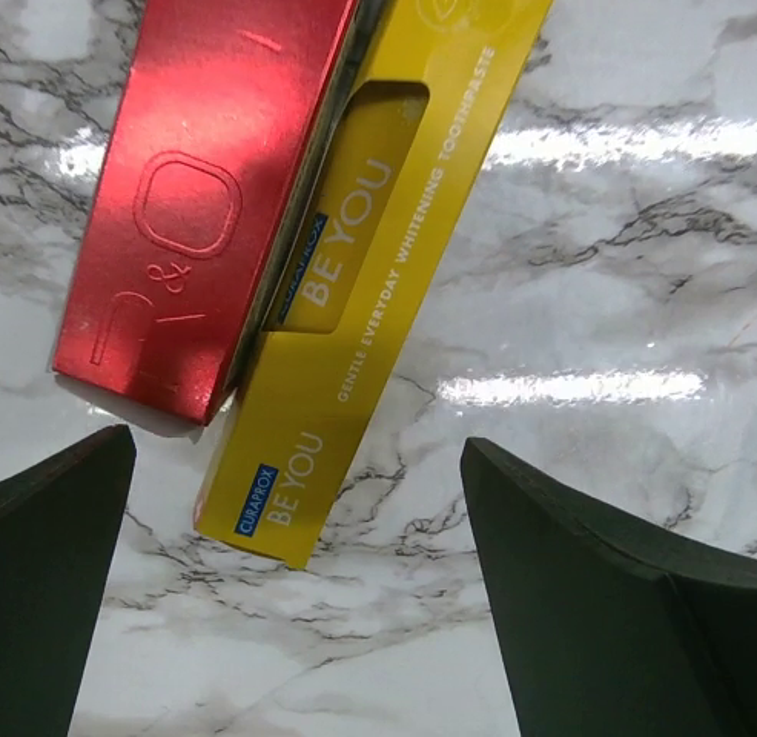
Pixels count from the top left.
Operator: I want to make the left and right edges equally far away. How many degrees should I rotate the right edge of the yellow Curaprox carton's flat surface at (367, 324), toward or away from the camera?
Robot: Turn it 6 degrees toward the camera.
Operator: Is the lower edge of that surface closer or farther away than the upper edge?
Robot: Farther away.
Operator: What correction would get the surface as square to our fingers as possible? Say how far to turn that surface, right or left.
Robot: Turn it 1 degree left.
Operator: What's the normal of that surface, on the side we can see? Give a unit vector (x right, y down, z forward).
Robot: x=0.11, y=0.29, z=-0.95
